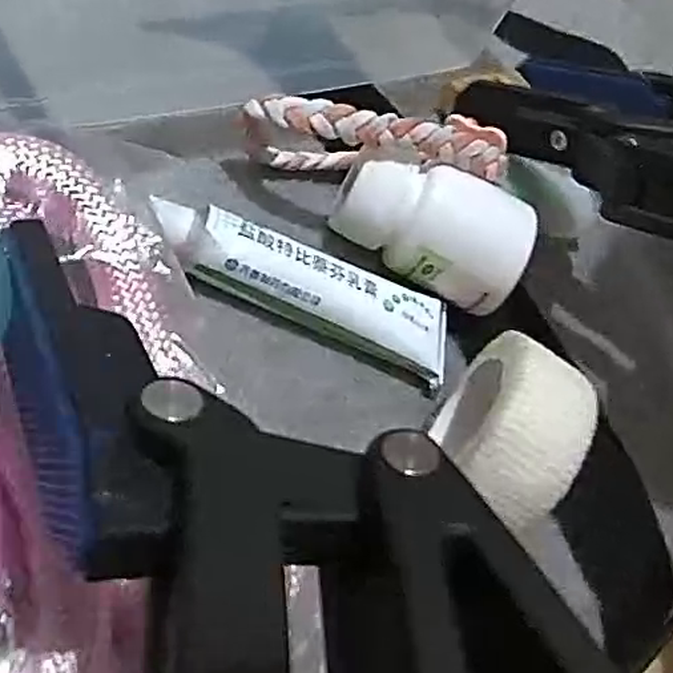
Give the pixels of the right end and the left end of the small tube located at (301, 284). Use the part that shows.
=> (455, 354) and (145, 212)
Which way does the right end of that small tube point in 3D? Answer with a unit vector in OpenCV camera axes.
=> [0.84, 0.38, 0.39]
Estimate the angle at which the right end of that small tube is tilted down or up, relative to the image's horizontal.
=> 25 deg down.
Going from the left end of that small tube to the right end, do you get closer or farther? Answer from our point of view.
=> Farther.
